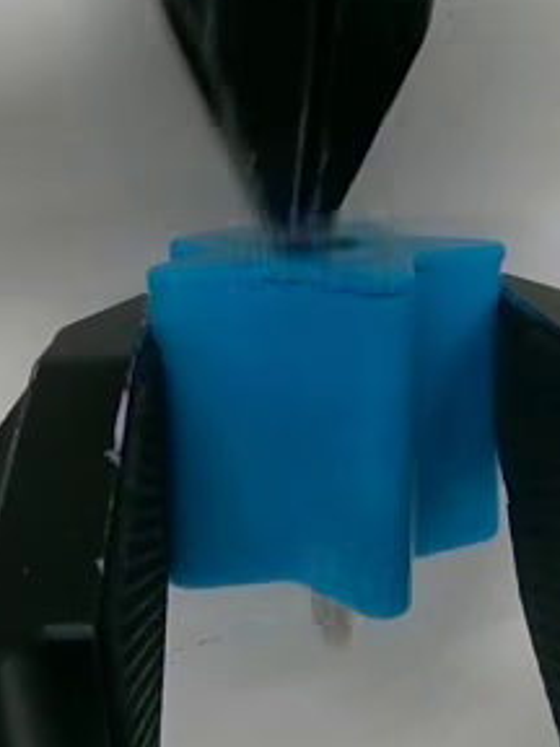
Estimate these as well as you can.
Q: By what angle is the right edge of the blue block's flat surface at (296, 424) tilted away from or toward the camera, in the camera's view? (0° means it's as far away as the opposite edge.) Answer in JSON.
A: {"direction": "toward", "degrees": 11}
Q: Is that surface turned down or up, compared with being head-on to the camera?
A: Down.
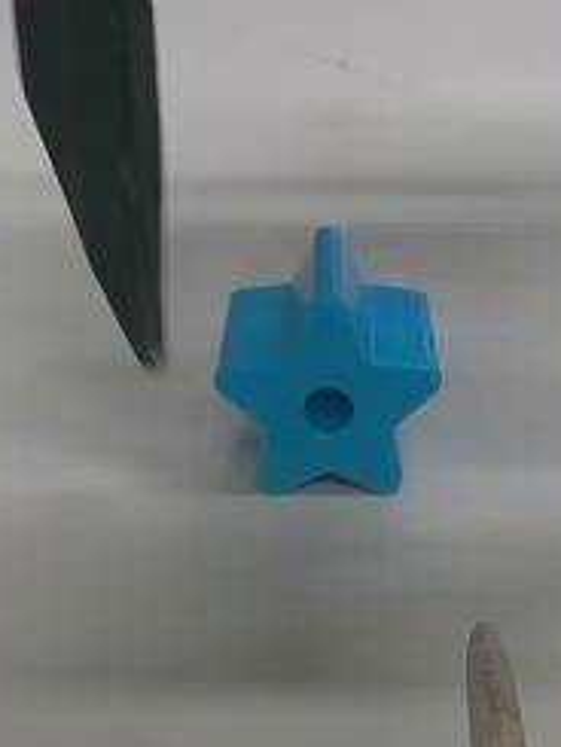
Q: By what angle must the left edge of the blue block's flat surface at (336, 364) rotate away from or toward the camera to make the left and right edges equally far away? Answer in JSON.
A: {"turn": "toward", "degrees": 4}
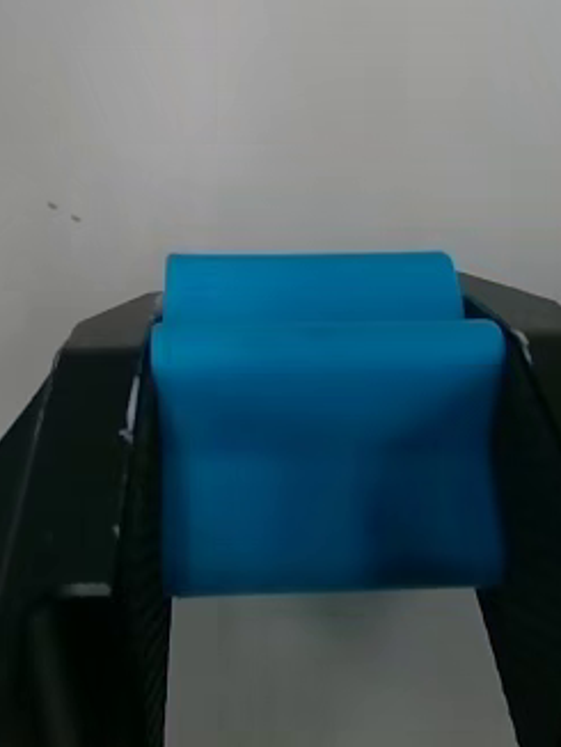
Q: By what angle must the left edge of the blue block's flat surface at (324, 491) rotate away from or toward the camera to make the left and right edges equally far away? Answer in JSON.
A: {"turn": "away", "degrees": 6}
